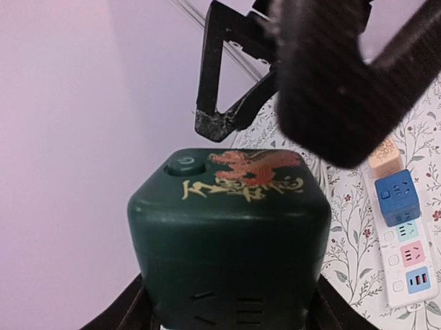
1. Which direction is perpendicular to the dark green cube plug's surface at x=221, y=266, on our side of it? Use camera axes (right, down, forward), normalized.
x=-0.12, y=0.31, z=-0.94
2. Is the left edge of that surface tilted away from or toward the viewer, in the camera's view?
Away.
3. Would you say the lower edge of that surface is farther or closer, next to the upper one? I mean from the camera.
Farther.
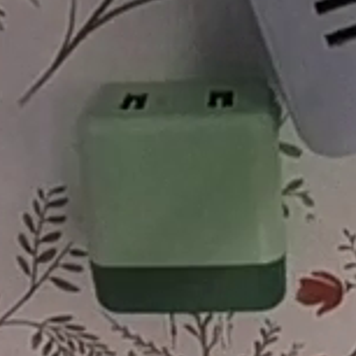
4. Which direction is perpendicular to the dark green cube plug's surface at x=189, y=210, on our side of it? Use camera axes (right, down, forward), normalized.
x=-0.10, y=0.37, z=-0.92
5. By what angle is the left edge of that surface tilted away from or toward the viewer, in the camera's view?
5 deg away.
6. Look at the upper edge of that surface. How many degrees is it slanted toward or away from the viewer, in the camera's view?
24 deg toward.
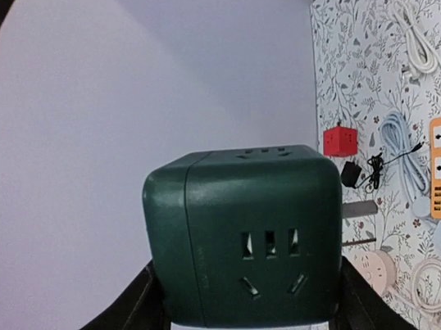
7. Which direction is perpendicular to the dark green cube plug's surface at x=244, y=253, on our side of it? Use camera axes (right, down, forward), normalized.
x=-0.16, y=0.14, z=-0.98
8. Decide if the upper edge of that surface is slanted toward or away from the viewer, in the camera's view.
Toward.
